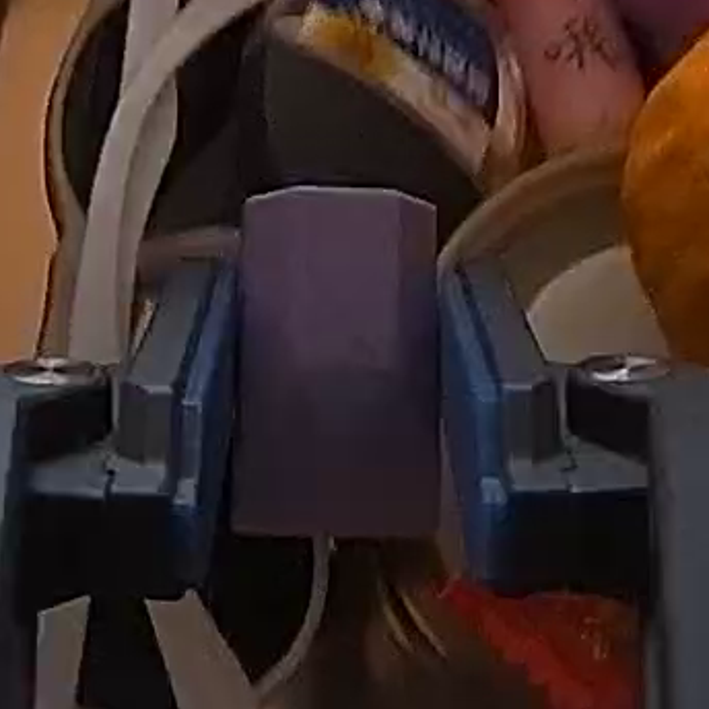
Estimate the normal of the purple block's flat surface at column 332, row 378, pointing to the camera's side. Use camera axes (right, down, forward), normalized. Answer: (0.01, -0.07, -1.00)
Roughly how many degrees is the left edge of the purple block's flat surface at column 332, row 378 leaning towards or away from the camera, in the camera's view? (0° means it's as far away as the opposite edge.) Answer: 0°
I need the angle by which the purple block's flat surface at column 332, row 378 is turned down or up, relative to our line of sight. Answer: 3° up
